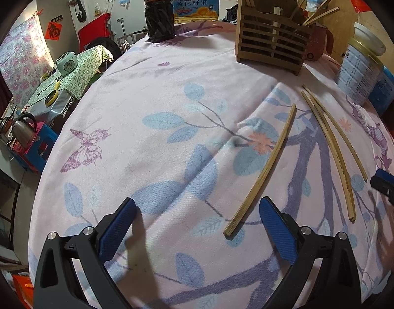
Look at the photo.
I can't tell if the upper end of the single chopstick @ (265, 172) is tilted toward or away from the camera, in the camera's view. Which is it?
Away from the camera
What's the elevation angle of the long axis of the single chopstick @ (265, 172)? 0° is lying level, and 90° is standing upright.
1°
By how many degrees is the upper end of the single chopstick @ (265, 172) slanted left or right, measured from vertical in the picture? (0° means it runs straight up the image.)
Right by 29°
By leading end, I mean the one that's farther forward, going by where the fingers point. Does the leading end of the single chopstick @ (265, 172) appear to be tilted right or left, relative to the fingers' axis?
Right
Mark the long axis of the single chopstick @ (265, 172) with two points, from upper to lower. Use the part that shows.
(295, 104) and (224, 235)
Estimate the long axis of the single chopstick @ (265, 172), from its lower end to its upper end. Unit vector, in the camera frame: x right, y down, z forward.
x=0.63, y=-0.66, z=0.42
